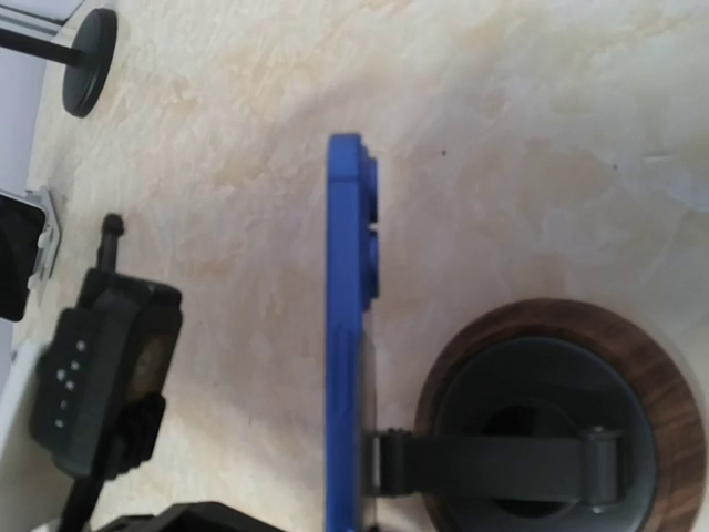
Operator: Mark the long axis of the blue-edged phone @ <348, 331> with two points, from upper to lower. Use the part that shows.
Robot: <351, 134> and <346, 531>
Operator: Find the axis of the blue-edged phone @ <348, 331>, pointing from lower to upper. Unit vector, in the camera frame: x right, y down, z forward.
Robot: (0.01, -0.98, 0.21)
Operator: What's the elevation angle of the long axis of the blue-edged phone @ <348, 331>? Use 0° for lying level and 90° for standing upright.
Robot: 3 degrees.
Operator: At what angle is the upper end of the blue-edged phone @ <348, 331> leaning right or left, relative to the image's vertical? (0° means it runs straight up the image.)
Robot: 1 degree right.
